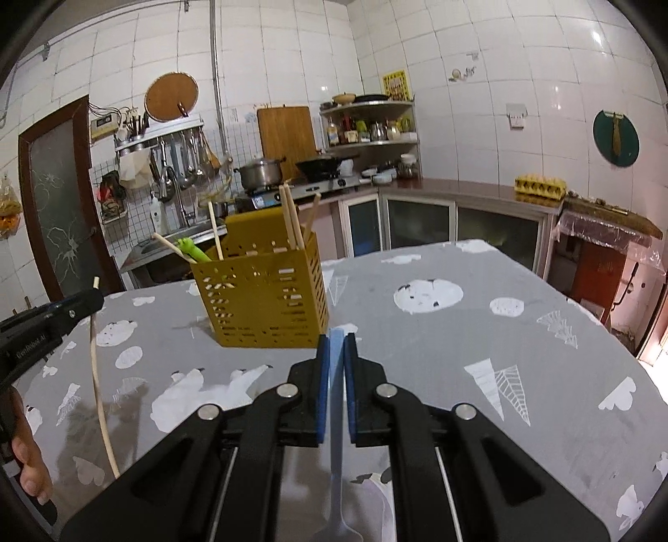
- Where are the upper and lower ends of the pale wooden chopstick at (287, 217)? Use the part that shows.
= (281, 184) and (293, 249)
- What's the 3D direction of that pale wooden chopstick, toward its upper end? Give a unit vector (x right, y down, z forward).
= (-0.03, -0.66, -0.75)
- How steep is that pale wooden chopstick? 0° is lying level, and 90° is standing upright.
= 66°.
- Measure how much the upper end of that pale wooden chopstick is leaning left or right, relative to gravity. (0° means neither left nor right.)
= 0°.
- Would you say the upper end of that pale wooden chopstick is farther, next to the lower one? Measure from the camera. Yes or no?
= No.
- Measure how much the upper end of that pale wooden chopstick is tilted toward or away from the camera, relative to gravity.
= Toward by 24°.
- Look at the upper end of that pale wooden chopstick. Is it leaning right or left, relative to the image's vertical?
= Left.
